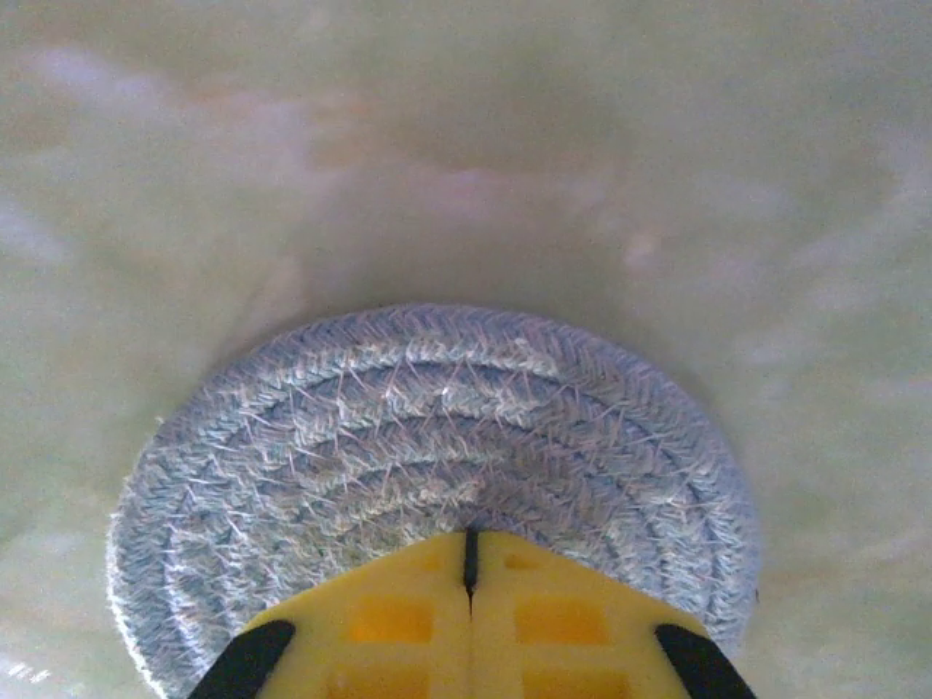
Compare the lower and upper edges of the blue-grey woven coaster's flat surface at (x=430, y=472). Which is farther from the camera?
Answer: the lower edge
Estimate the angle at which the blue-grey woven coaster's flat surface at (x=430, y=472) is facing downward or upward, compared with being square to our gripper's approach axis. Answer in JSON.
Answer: {"direction": "up", "degrees": 10}
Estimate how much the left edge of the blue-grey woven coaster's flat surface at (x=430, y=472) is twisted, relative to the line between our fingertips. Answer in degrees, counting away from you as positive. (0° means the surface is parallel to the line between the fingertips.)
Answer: -2
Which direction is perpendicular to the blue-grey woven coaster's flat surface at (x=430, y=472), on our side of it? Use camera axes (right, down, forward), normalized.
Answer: x=0.02, y=0.32, z=-0.95
